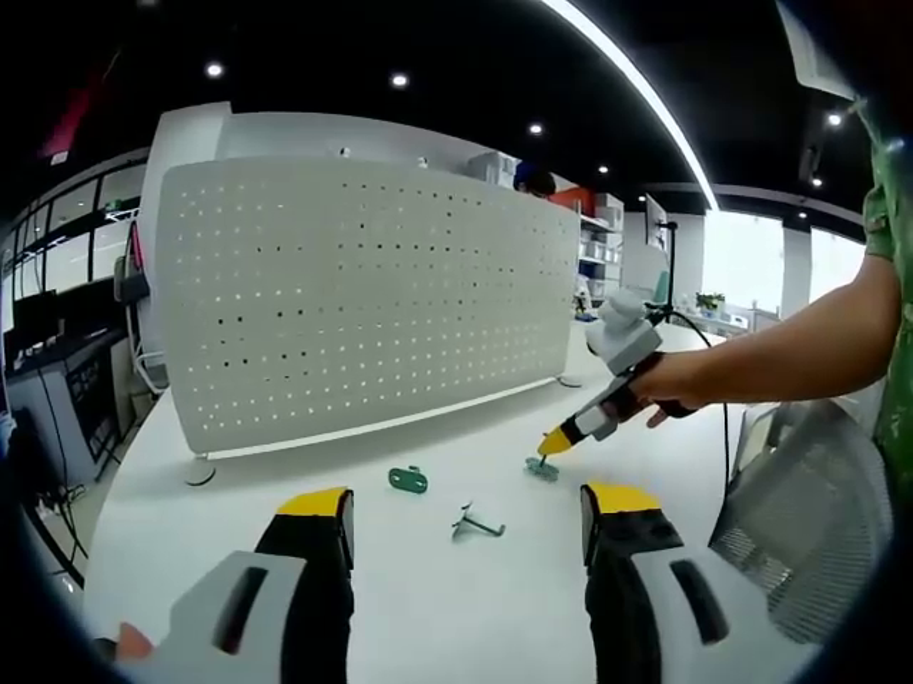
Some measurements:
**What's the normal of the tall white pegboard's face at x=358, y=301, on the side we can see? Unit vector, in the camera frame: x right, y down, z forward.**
x=0.55, y=0.22, z=-0.80

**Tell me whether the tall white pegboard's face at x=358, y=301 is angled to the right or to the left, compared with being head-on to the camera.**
to the right

